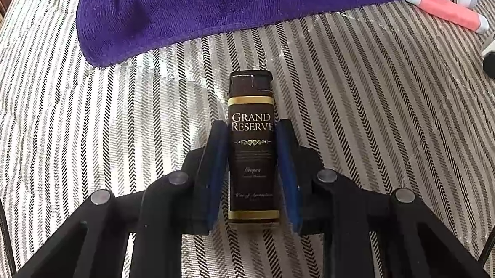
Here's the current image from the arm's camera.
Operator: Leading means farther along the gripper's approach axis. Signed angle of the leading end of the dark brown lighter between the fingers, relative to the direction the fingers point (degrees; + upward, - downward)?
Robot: 42
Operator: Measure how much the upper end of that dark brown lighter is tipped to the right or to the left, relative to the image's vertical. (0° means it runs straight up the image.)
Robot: 1 degree left
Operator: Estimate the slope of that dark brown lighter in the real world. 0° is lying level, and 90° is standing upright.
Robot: 0 degrees
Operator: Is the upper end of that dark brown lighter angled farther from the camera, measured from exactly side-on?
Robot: yes
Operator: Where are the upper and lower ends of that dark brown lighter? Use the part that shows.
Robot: (249, 70) and (253, 223)
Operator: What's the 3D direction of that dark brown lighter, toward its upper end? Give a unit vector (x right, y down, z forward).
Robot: (-0.01, -0.96, 0.27)
